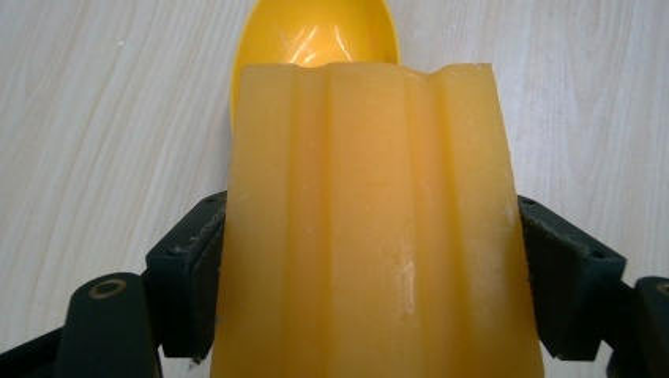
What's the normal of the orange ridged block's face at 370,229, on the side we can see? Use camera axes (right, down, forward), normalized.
x=-0.02, y=-0.23, z=-0.97

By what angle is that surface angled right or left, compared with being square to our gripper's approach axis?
1° left

